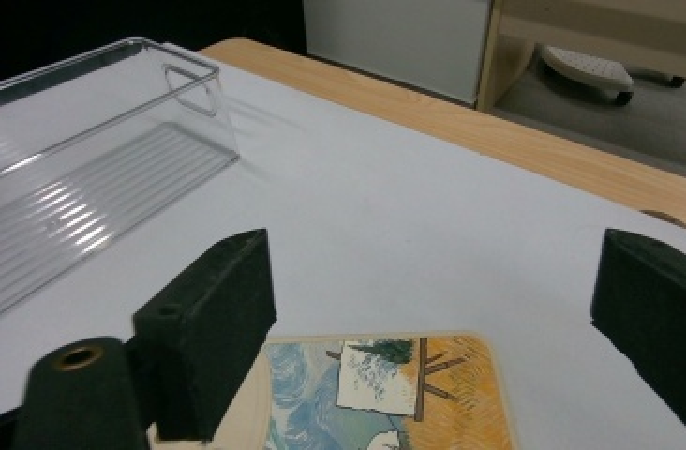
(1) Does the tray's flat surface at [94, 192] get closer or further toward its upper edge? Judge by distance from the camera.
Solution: Further.
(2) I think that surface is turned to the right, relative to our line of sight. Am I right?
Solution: Nope.
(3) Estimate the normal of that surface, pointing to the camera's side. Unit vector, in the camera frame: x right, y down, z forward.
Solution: (-0.08, -0.70, -0.71)
